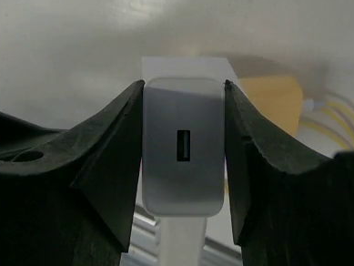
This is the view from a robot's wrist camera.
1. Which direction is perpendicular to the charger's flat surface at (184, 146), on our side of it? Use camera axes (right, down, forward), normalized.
[-0.01, 0.26, -0.97]
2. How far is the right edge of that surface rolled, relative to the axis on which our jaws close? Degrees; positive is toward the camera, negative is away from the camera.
-3
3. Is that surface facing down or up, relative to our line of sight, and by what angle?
Down by 17°
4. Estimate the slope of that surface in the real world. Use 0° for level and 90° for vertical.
29°
